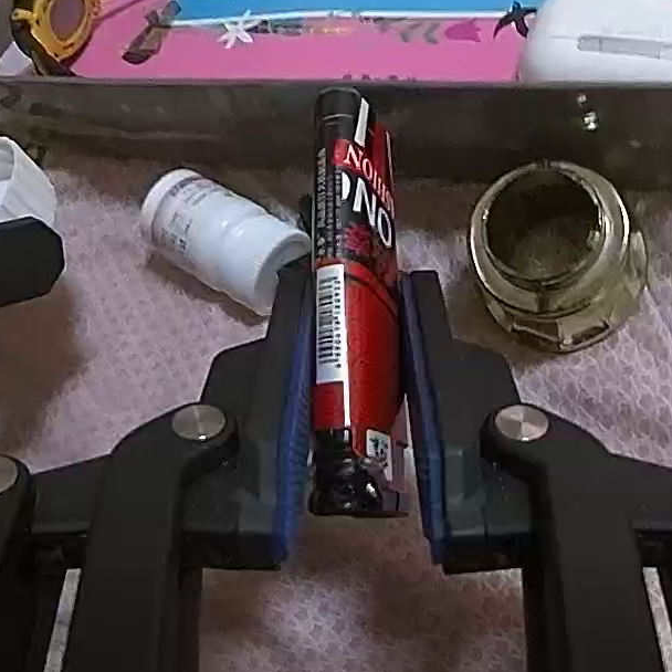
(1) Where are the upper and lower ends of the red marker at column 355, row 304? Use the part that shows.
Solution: column 355, row 90 and column 356, row 517
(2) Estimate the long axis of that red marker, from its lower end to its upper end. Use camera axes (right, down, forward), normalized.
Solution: (0.01, -0.96, 0.29)
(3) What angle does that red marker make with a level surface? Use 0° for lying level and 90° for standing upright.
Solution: 4 degrees
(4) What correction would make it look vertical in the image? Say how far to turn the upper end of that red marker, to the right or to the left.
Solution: 0 degrees
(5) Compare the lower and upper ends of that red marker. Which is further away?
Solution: The upper end
